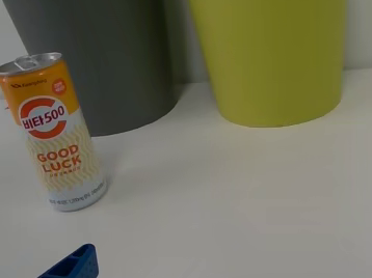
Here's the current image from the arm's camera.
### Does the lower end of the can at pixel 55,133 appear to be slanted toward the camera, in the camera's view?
no

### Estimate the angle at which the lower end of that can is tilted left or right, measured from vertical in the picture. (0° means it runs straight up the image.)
20 degrees right

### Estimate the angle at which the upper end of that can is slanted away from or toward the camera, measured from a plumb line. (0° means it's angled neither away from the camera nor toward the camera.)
0 degrees

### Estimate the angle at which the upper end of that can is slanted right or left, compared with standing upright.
1 degree right

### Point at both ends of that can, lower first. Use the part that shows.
82,207 and 26,55

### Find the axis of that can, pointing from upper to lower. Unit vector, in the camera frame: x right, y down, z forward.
[0.19, 0.88, 0.43]

